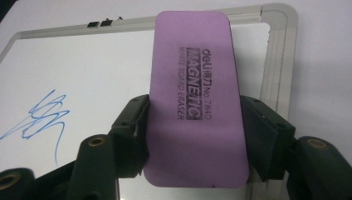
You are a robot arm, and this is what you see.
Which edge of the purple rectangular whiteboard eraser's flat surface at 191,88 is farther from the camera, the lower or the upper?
upper

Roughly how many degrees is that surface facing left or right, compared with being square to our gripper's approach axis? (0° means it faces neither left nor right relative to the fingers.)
3 degrees left

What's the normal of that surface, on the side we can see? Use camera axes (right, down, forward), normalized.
(-0.04, -0.37, -0.93)

